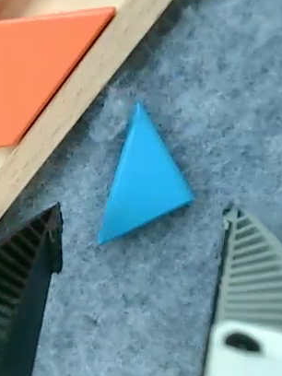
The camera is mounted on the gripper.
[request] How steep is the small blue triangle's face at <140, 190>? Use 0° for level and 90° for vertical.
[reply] 5°
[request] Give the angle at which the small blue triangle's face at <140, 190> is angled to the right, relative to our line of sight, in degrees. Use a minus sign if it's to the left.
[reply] 0
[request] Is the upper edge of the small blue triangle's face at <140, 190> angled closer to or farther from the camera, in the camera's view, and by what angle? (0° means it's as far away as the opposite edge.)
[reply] closer to the camera by 18°
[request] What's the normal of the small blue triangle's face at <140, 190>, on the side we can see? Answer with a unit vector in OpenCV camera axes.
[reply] x=0.00, y=0.30, z=-0.95
